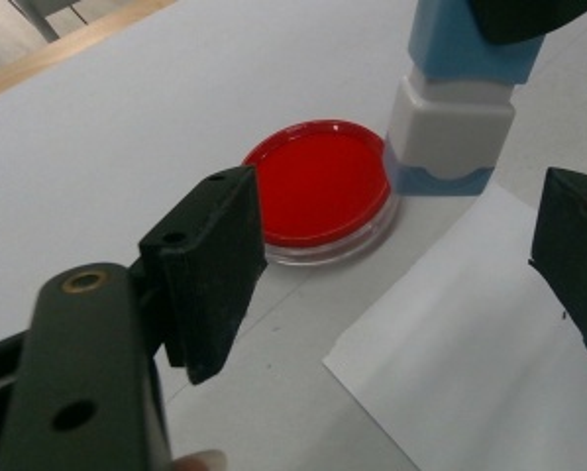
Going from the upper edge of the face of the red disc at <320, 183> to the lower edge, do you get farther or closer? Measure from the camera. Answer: Closer.
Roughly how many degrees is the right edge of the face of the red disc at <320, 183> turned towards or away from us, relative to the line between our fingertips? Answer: Towards us by 8°.
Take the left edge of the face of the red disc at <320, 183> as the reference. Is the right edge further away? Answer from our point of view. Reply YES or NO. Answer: NO
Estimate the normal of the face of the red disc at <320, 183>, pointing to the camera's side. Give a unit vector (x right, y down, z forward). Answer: [-0.27, -0.57, -0.77]
